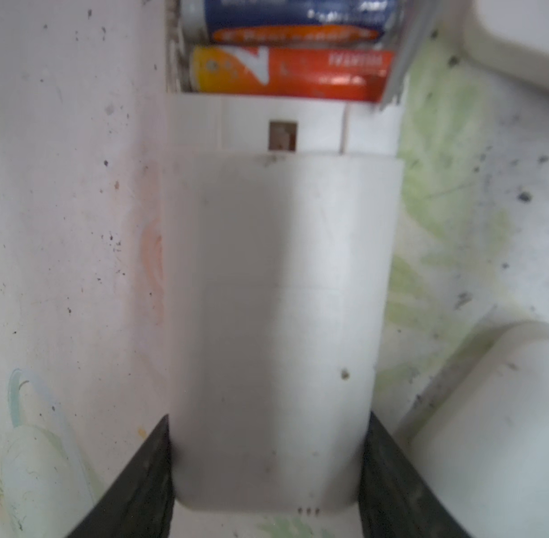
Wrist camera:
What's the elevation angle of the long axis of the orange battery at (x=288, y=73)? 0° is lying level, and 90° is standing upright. 21°
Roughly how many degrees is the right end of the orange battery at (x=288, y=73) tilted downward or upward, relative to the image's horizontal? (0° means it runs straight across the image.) 3° down
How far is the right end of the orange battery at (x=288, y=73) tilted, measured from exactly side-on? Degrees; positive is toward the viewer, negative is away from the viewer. 3
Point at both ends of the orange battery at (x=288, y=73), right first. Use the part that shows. (x=388, y=77) and (x=189, y=68)
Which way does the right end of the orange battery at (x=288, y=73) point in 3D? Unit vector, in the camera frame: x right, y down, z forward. (1.00, 0.09, -0.05)
